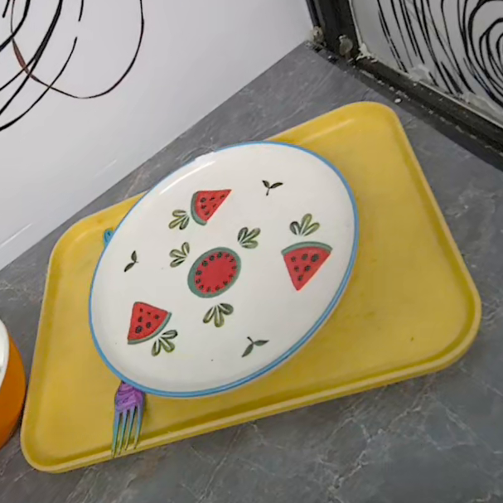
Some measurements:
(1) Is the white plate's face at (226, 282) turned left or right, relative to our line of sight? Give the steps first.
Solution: Normal (right, down, forward): x=-0.37, y=-0.60, z=-0.71
Result: Left
